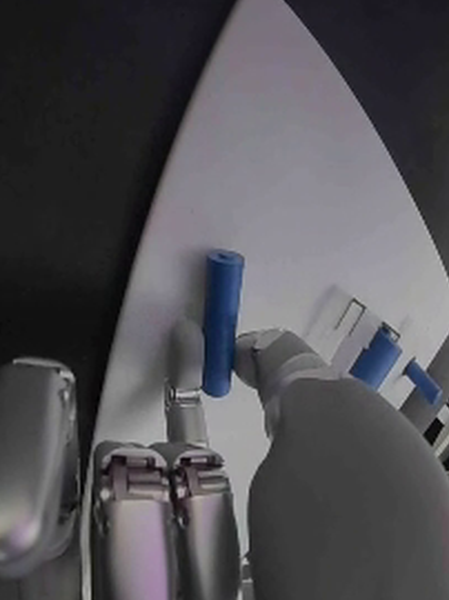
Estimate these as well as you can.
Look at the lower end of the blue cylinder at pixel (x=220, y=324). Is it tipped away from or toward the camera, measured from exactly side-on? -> away from the camera
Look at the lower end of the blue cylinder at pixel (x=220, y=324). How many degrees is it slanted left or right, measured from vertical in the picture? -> 4° left
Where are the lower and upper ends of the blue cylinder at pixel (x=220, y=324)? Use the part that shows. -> (x=215, y=396) and (x=226, y=251)
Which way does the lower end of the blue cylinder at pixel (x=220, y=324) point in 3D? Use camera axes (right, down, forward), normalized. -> x=-0.09, y=0.93, z=0.36
